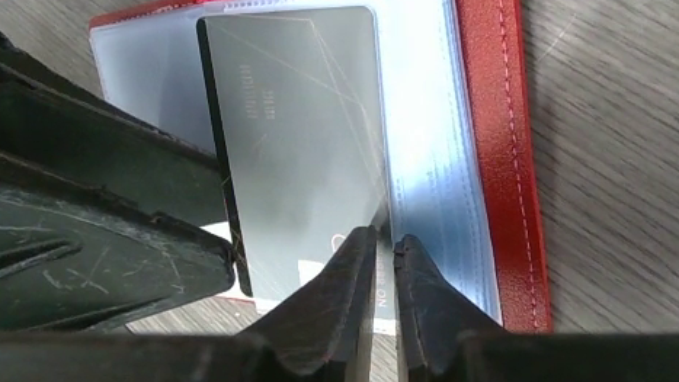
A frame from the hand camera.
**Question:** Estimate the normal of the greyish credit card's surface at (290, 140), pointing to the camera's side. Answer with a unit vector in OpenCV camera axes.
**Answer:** (-0.51, 0.30, -0.81)

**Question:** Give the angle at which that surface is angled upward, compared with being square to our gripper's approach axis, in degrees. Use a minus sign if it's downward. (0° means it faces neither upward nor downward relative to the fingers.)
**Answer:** 32

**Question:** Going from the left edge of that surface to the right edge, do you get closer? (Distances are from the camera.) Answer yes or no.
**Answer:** Yes.

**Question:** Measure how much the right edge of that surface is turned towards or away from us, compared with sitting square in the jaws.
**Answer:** 25 deg towards.

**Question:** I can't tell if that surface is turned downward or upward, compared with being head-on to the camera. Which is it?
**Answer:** Down.

